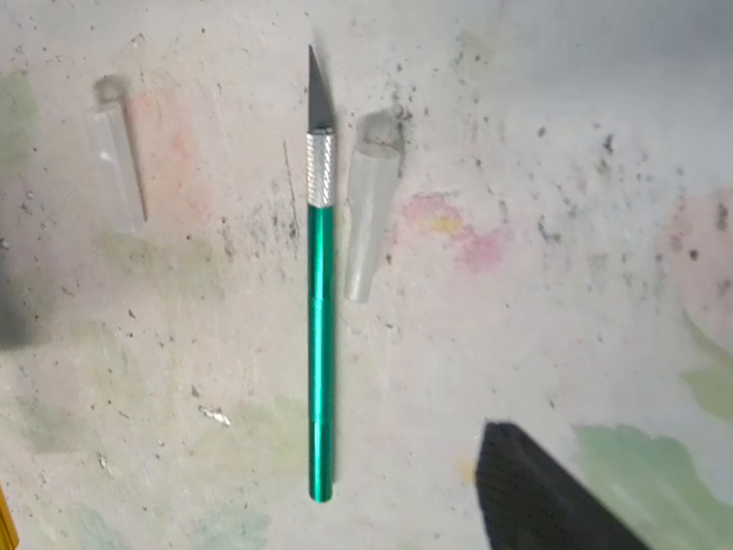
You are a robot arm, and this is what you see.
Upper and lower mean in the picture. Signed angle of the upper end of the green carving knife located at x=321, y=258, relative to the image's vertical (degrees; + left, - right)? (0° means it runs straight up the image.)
0
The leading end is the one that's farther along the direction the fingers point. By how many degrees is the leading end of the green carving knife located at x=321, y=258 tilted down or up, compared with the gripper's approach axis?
Up by 75 deg.
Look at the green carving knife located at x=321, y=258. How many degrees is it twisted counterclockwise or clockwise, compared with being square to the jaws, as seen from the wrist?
Counterclockwise by 3 deg.
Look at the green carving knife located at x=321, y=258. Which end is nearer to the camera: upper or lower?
Upper.
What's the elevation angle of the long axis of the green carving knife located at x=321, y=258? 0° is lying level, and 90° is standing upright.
1 deg.
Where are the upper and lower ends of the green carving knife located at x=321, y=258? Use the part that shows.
x=321, y=47 and x=322, y=503
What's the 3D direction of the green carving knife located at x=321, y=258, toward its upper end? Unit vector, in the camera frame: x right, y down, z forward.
x=0.04, y=-0.90, z=-0.42
